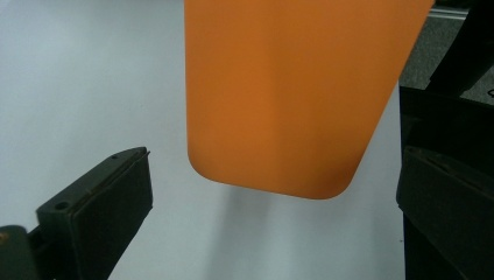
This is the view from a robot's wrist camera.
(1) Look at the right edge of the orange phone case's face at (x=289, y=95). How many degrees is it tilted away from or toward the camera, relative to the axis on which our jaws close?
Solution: toward the camera by 7 degrees
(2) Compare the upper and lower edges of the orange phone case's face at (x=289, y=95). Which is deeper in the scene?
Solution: the lower edge
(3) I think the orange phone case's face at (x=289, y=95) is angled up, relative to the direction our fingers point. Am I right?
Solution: nope
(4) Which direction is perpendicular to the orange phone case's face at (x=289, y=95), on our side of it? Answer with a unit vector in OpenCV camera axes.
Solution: (-0.13, 0.55, -0.82)
